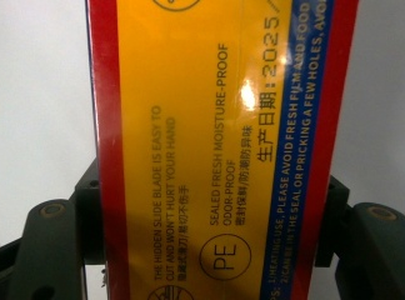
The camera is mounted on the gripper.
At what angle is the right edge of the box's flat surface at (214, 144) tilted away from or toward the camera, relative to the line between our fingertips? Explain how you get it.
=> Normal (right, down, forward): [0.08, 0.27, -0.96]
Line between the fingertips: [0.99, 0.01, 0.12]
Result: Toward the camera by 2°.
